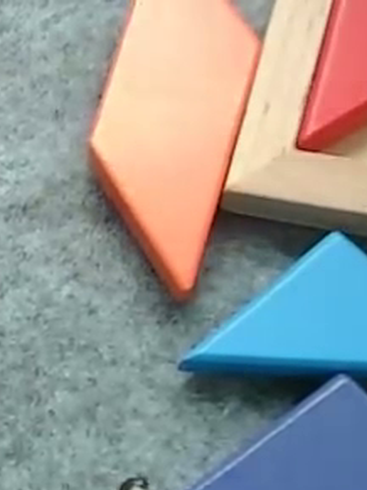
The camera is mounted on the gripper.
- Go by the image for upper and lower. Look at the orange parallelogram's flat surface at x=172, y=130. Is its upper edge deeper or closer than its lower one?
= deeper
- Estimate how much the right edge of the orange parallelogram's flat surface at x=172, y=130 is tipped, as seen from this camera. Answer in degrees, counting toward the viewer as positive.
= -6
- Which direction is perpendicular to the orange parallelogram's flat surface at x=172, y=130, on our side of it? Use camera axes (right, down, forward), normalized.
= x=0.11, y=-0.35, z=-0.93
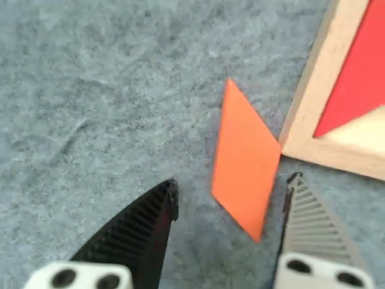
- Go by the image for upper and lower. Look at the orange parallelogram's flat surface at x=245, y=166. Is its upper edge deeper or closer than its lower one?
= closer
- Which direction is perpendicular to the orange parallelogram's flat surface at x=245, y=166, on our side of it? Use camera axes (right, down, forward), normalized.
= x=-0.05, y=0.37, z=-0.93
